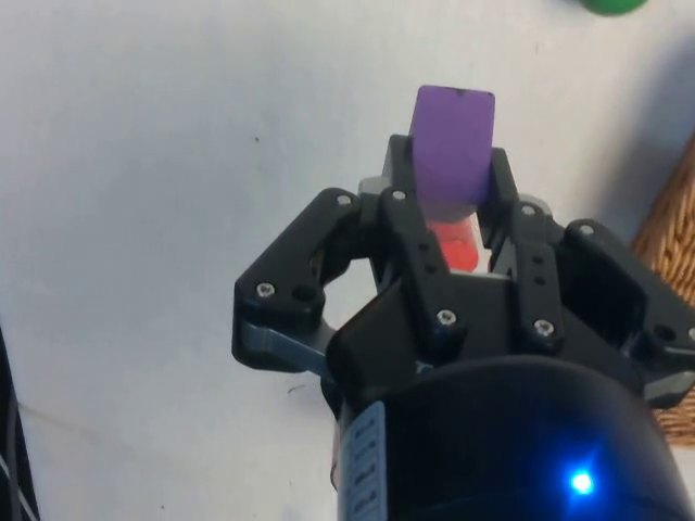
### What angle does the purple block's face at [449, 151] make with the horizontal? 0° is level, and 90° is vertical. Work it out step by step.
Normal (right, down, forward): [-0.02, -0.12, -0.99]
Up: [-0.02, 0.59, -0.80]
Result: 43 deg

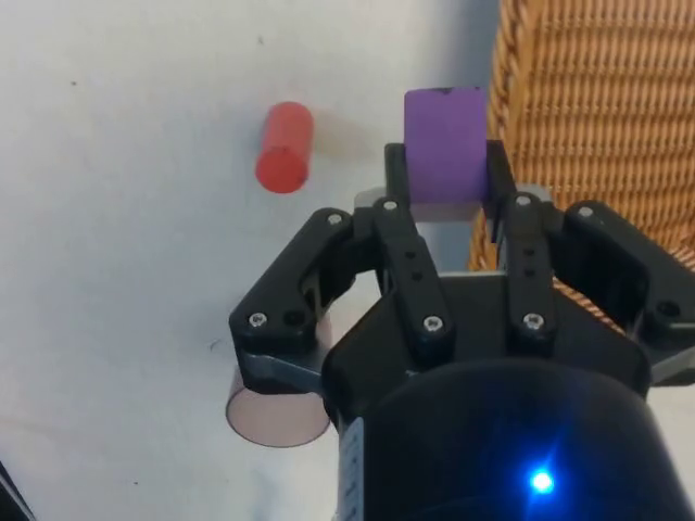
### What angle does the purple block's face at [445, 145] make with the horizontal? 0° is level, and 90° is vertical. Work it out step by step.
Normal (right, down, forward): [-0.09, 0.00, -1.00]
Up: [-0.03, 0.61, -0.79]
Result: 38 deg

